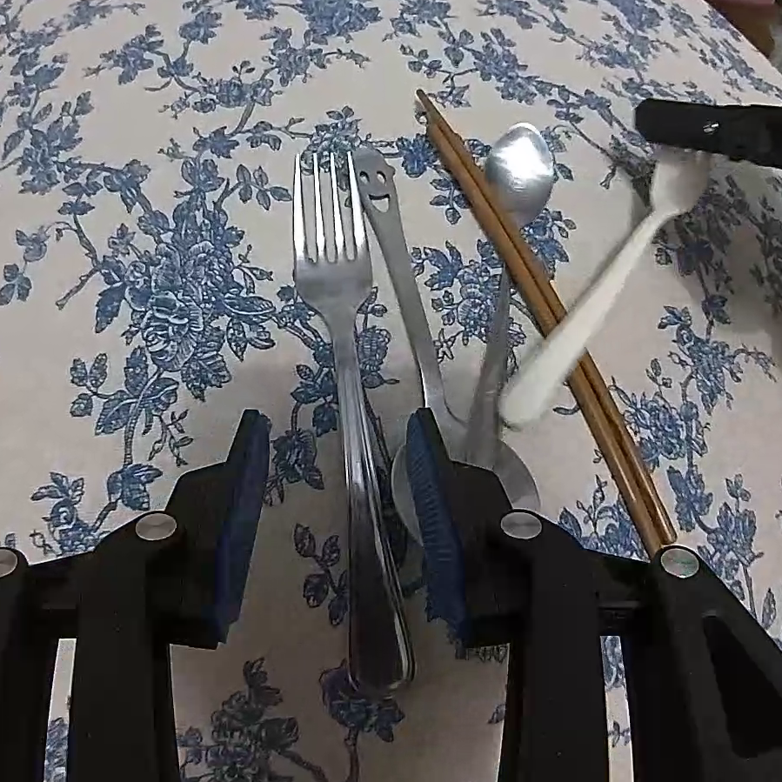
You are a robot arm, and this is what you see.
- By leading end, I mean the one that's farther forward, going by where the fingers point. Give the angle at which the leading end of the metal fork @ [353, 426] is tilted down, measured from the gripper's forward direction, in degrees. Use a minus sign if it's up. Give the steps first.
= Ends: upper [320, 153]; lower [387, 694]
Axis, lower to upper (right, down, forward): (-0.15, -0.93, 0.33)
Fingers: (-0.10, -0.44, 0.89)
Result: -44
